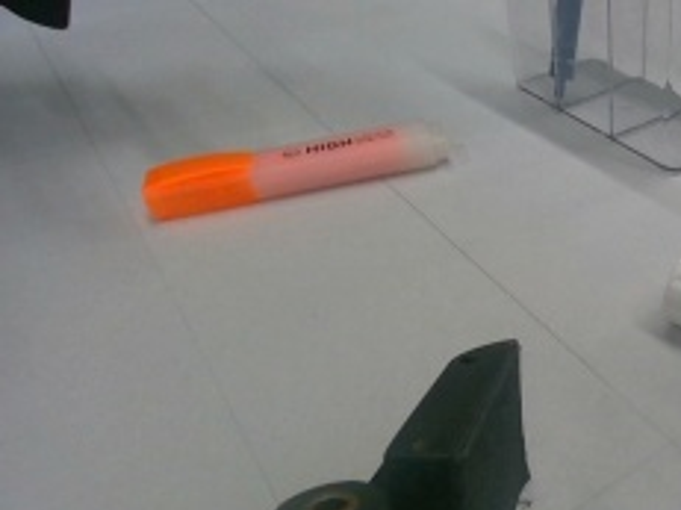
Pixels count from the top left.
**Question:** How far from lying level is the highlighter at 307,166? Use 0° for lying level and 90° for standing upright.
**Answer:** 0 deg.

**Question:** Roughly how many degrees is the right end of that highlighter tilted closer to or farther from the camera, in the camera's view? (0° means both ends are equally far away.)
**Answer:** 6 deg closer.

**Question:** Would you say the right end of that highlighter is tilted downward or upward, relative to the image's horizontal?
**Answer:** Up.

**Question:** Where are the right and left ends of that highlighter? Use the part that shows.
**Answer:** 449,140 and 142,195

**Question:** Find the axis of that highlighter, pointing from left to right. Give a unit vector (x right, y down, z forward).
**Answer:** [0.96, -0.25, -0.10]

